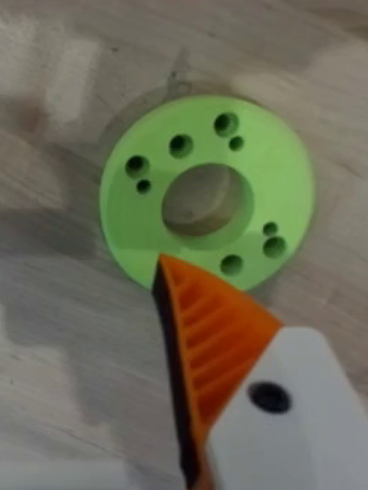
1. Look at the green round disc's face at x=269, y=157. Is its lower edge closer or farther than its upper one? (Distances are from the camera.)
farther
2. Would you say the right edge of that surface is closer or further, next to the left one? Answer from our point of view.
further
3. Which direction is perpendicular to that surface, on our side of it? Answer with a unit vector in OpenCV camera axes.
(0.19, 0.35, -0.92)
